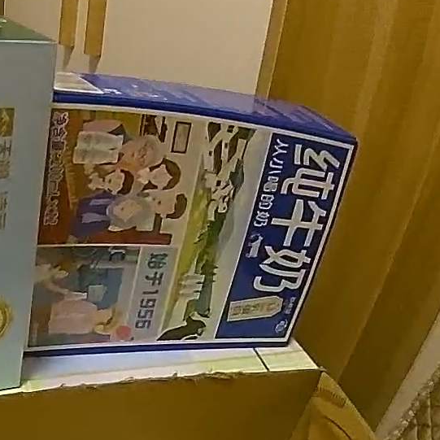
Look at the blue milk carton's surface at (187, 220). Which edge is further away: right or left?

The right edge.

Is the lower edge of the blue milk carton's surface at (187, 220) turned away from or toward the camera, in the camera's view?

Away from the camera.

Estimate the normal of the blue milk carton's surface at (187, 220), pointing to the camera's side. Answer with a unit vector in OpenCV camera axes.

[0.45, 0.43, -0.78]

